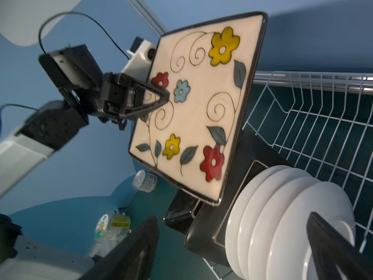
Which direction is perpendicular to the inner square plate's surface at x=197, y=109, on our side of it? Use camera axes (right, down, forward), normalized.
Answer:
(-0.69, -0.12, -0.72)
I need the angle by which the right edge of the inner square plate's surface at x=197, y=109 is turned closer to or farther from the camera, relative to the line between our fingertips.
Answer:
29 degrees closer to the camera
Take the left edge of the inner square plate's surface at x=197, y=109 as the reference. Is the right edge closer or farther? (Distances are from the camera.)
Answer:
closer
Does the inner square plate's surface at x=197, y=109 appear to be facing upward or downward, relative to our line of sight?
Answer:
upward
